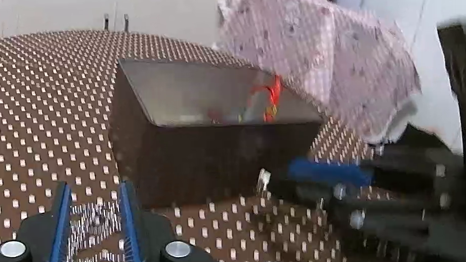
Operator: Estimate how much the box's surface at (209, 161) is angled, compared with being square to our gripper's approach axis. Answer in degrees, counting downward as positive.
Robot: 15
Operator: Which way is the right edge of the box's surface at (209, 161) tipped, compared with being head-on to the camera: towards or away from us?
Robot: Away from us
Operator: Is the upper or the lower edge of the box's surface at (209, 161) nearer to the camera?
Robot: The upper edge
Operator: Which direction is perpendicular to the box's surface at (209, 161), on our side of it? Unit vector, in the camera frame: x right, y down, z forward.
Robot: [0.50, 0.55, -0.67]
